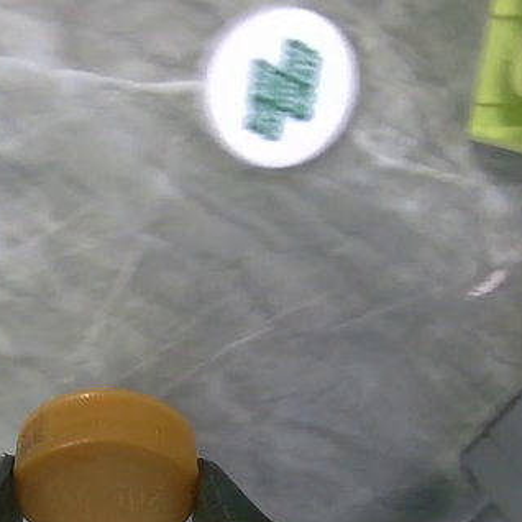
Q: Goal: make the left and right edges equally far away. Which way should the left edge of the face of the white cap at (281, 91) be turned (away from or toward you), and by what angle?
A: Turn it 8 deg away from me
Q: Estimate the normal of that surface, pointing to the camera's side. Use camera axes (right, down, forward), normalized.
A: [0.11, 0.25, -0.96]
